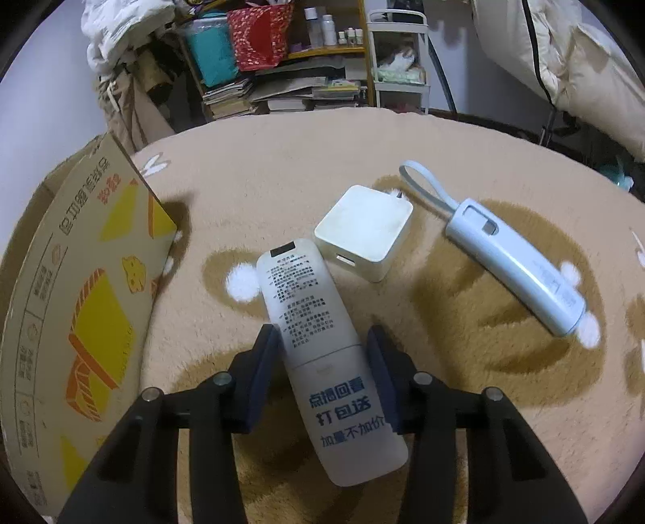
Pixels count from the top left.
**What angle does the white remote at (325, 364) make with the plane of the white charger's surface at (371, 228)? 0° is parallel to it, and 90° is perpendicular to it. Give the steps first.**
Ends: upper (285, 243); lower (369, 481)
Axis, lower to upper (right, down, forward): [-0.32, -0.79, 0.53]
Other normal: [-0.15, -0.51, -0.85]
Result: 0°.

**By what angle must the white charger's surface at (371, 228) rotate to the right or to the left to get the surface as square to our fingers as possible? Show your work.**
Normal (right, down, forward): [-0.15, -0.51, -0.85]
Fingers: [-0.01, -0.23, 0.97]
Result: Turn it to the right by 13°.

